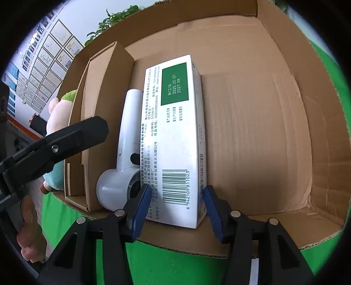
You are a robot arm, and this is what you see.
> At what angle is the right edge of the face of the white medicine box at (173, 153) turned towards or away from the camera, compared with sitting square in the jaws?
Towards by 24°
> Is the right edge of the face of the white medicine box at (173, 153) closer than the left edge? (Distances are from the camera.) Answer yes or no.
Yes
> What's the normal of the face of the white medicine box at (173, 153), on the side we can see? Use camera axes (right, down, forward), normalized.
x=-0.41, y=-0.16, z=-0.90
